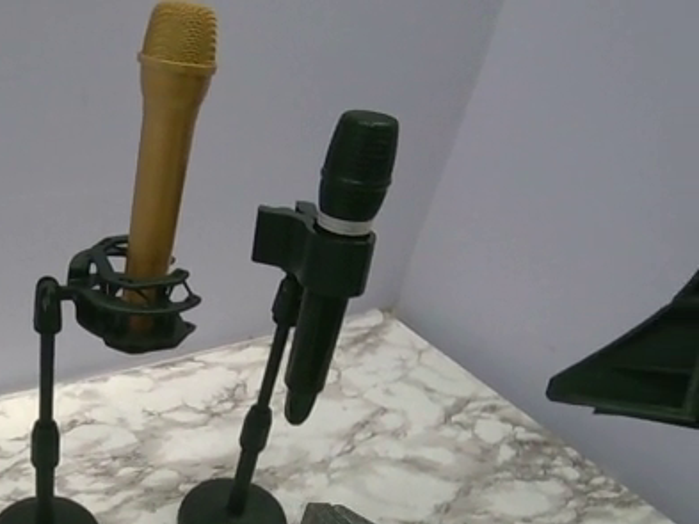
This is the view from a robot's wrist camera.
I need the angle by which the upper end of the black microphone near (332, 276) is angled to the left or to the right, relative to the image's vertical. To the right by 15°
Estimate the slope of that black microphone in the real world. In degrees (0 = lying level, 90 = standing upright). 89°
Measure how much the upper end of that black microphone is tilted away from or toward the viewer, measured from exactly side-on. Toward the viewer by 26°
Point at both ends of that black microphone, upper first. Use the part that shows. (377, 112) and (292, 424)
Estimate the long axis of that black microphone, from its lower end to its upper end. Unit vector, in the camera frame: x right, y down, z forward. (0.22, -0.89, -0.40)
